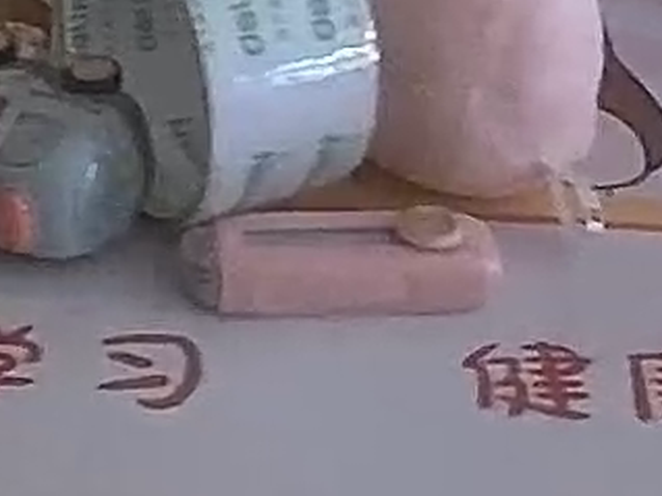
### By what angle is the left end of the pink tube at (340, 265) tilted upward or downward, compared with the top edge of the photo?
0°.

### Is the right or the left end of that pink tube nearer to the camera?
Left.

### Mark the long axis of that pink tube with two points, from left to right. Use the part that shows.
(179, 266) and (501, 264)

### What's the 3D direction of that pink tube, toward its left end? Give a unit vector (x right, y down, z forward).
[-0.99, 0.00, -0.16]

